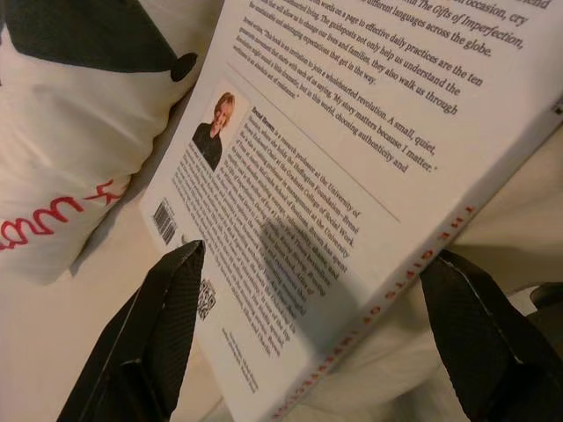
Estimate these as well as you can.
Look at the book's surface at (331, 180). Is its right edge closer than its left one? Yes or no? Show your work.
Normal (right, down, forward): [-0.74, -0.06, -0.66]
Result: Yes

